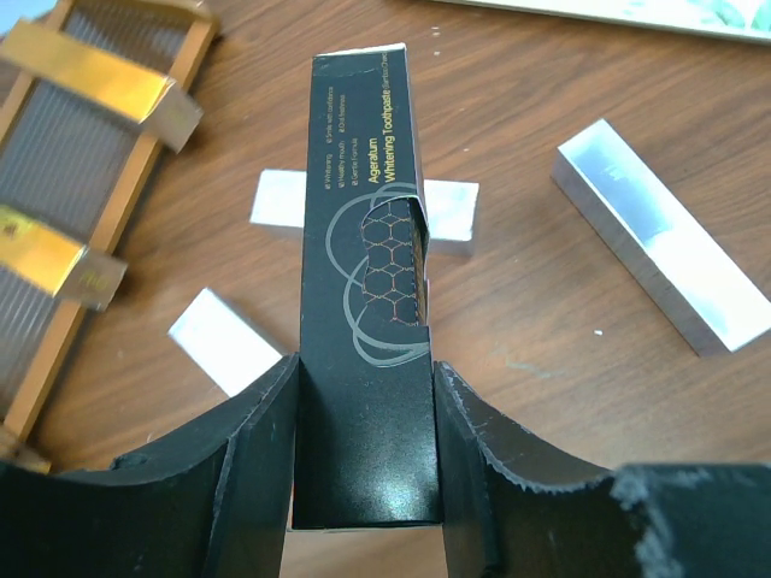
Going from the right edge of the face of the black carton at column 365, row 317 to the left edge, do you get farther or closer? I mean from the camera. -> Farther.
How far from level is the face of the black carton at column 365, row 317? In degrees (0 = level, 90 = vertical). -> 14°.
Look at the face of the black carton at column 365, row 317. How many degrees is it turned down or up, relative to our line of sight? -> Up by 24°.
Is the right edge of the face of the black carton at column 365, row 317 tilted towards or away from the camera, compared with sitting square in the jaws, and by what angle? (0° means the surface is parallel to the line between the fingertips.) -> Towards by 8°.
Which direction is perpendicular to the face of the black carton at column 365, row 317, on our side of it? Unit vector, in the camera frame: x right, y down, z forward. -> [-0.14, -0.45, -0.88]
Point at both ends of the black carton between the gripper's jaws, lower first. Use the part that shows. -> column 364, row 527 and column 363, row 44
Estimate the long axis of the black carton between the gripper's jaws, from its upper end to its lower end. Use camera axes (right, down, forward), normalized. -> [0.02, 0.89, -0.46]
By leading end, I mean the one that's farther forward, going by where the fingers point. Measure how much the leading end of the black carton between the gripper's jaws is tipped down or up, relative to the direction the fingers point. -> Up by 15°.
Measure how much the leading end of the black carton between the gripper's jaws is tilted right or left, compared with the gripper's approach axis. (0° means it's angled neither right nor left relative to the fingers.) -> Left by 2°.
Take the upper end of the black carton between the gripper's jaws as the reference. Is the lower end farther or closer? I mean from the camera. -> Closer.
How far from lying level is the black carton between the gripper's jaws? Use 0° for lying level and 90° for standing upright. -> 14°.
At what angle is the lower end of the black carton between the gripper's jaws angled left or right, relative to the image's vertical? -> 0°.
